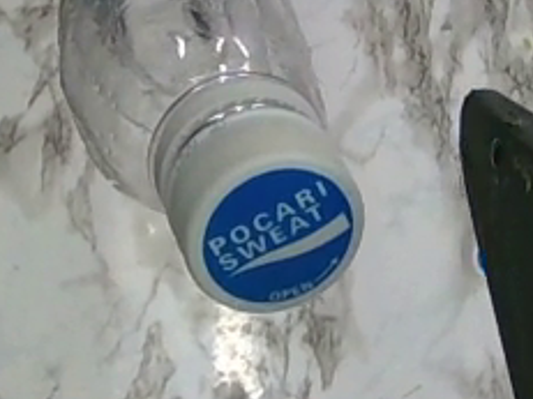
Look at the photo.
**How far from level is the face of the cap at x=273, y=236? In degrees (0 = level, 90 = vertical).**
22 deg

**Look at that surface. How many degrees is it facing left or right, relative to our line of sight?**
right by 19 deg

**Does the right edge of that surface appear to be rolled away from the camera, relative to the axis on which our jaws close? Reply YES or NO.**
YES

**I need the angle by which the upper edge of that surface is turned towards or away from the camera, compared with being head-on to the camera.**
towards the camera by 35 deg

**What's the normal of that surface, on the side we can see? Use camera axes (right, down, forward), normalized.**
x=0.26, y=0.52, z=-0.81

